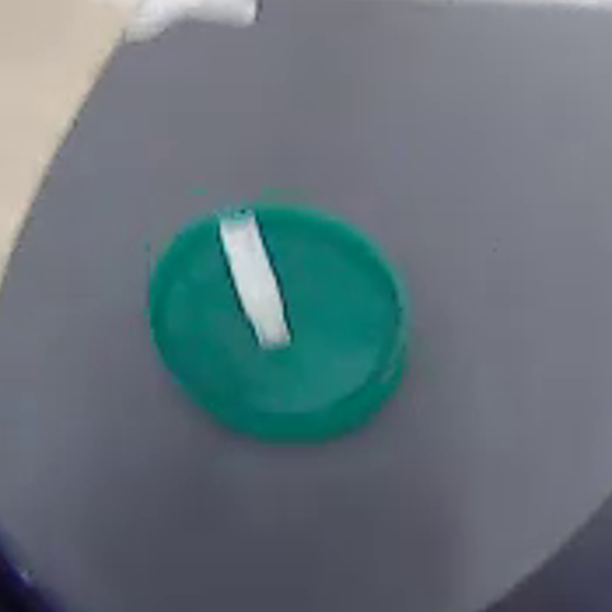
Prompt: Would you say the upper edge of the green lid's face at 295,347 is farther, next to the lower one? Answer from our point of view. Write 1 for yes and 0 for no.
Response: 1

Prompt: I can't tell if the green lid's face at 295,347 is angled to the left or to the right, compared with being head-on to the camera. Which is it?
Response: To the left

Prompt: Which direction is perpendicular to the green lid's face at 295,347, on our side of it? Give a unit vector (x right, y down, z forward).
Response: [-0.19, -0.65, -0.74]

